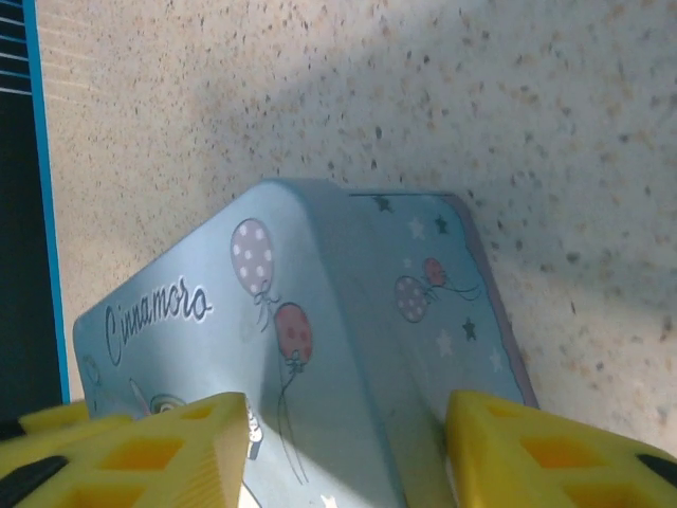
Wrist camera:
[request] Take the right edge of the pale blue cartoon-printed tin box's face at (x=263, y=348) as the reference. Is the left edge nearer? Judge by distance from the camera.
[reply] Nope.
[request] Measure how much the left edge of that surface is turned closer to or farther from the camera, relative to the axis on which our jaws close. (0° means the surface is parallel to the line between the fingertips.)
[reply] 40 degrees farther.
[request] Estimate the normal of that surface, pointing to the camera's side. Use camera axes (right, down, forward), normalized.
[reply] (-0.66, 0.07, -0.75)
